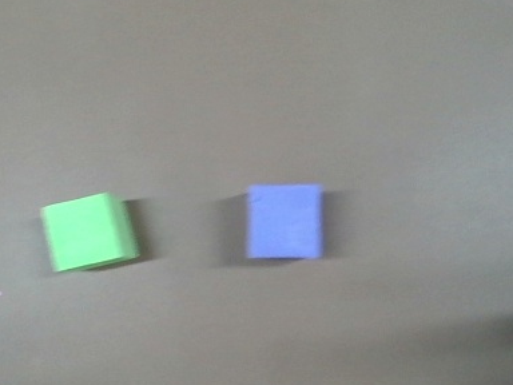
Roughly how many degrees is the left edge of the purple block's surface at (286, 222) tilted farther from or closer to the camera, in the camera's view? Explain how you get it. Normal (right, down, forward): (-0.06, -0.12, -0.99)
Result: 0 deg.
